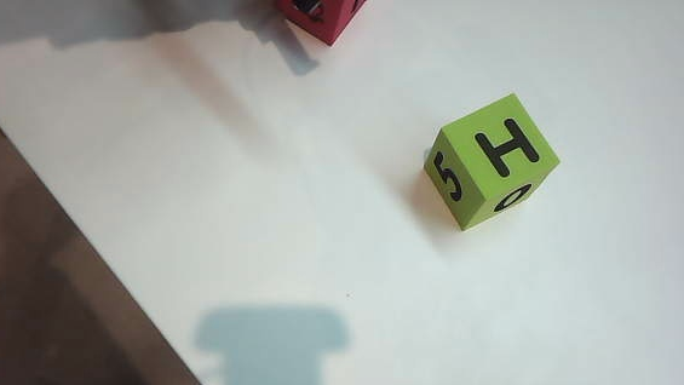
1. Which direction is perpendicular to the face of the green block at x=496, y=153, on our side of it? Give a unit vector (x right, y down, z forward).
x=0.06, y=-0.40, z=-0.92
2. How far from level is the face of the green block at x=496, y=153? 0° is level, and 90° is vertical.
0 deg
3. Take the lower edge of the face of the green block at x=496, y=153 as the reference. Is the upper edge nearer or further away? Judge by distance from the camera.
further away
